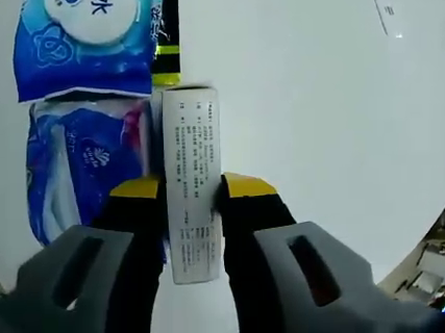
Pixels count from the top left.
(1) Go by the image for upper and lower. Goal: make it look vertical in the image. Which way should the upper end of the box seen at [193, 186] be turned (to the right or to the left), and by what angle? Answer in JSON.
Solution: {"turn": "right", "degrees": 2}
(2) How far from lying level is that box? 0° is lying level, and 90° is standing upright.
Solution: 11 degrees
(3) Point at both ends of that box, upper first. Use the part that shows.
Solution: [189, 87] and [198, 283]
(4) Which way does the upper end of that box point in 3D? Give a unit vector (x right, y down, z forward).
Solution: (-0.06, -1.00, -0.06)
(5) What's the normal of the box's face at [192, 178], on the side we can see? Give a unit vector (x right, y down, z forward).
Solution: (0.25, 0.02, -0.97)
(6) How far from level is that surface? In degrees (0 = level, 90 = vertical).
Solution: 12 degrees
